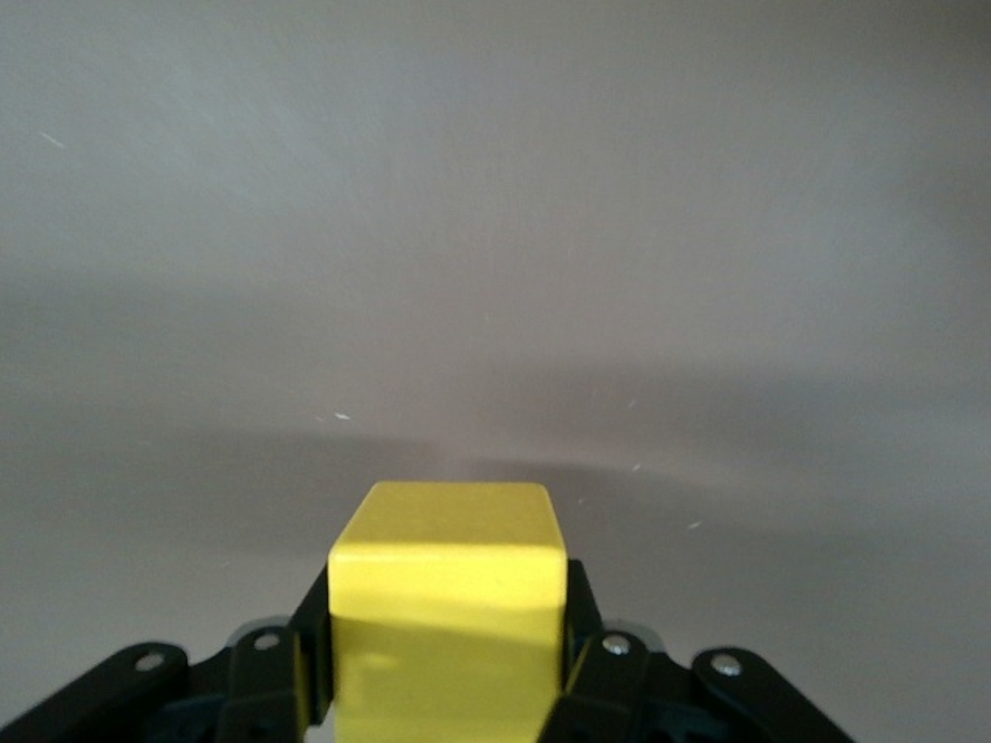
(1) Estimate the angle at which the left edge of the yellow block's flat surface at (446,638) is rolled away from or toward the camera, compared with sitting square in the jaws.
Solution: 3 degrees toward
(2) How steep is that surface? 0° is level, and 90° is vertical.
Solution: 9 degrees
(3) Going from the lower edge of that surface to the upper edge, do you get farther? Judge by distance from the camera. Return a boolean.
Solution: False
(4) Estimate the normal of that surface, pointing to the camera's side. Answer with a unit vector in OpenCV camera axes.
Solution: (0.06, 0.08, -1.00)
